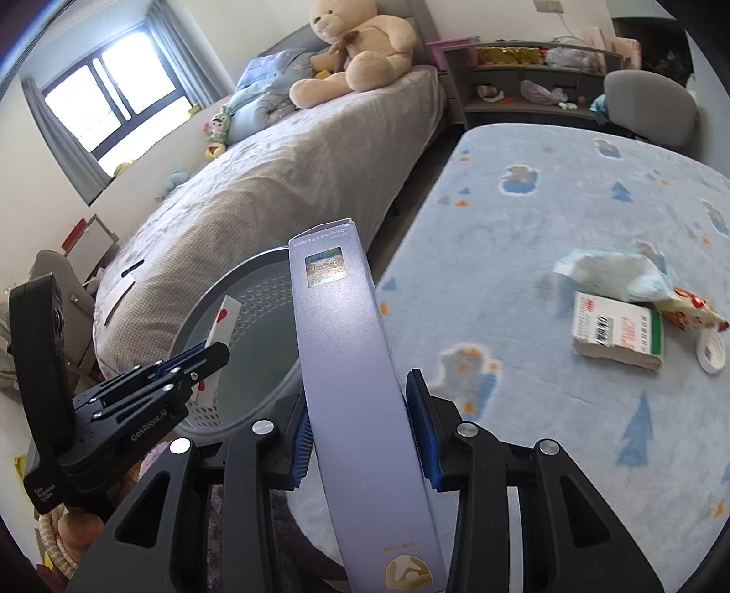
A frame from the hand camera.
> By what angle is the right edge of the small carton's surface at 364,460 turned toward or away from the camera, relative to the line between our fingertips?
8° toward the camera
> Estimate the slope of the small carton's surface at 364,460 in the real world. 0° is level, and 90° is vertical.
14°
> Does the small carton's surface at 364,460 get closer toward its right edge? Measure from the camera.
yes
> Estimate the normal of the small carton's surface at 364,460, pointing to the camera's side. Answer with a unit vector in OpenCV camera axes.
(-0.14, -0.57, -0.81)
